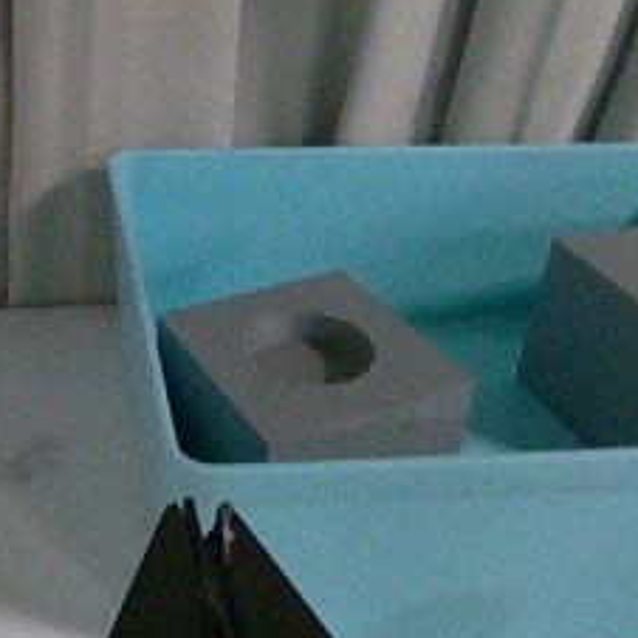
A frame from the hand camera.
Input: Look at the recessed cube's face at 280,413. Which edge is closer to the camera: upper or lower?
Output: Lower
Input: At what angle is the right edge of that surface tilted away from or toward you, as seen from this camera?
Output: Away by 8 degrees
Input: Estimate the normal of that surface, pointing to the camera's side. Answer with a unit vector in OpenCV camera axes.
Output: [0.10, -0.82, -0.56]
